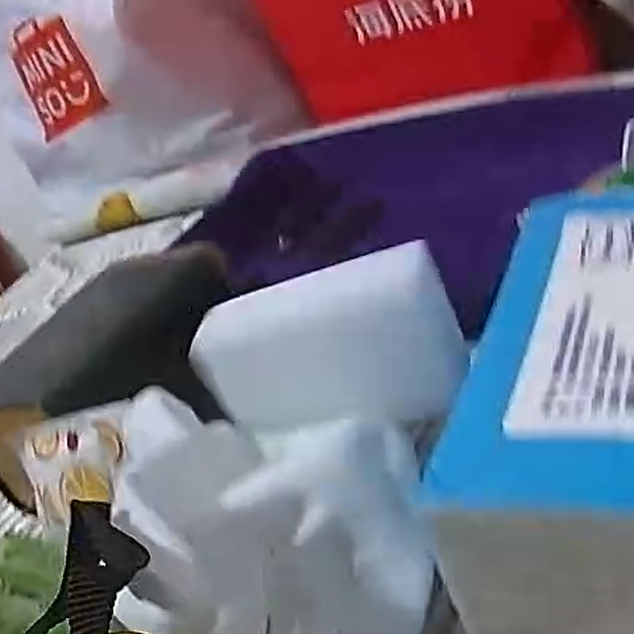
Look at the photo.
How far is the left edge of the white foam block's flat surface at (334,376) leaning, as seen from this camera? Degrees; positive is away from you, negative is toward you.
19

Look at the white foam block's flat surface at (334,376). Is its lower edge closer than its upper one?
No

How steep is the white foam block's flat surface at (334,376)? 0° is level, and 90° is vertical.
66°

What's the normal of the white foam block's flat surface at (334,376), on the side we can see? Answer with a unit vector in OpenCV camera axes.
x=-0.33, y=0.15, z=-0.93

